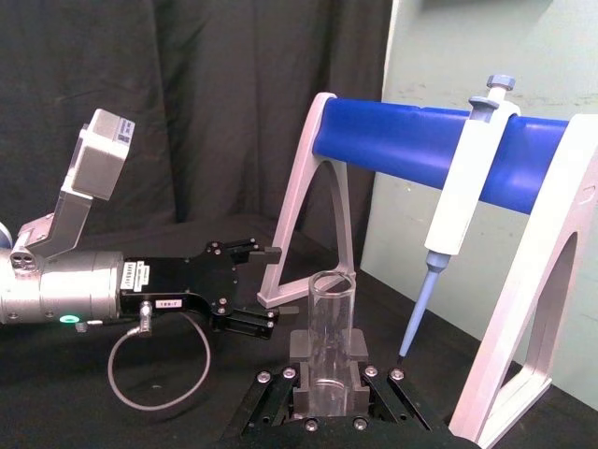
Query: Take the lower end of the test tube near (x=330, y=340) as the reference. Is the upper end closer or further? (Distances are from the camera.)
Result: closer
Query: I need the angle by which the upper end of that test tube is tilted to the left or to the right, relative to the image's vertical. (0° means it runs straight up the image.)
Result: 0°
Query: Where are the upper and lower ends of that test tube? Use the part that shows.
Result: (x=330, y=271) and (x=331, y=416)
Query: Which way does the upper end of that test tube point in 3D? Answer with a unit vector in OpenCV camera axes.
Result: (-0.03, -0.96, -0.27)
